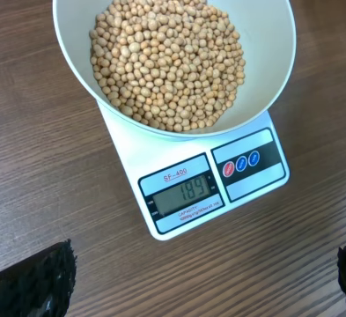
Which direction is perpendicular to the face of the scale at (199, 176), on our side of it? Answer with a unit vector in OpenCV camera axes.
(0.15, -0.02, -0.99)
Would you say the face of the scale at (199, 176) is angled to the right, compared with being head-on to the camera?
Yes
